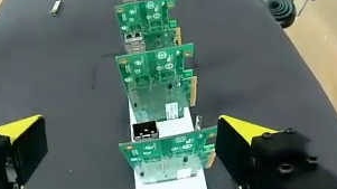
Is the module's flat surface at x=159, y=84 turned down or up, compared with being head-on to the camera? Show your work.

Normal (right, down, forward): [0.15, 0.81, -0.57]
Result: down

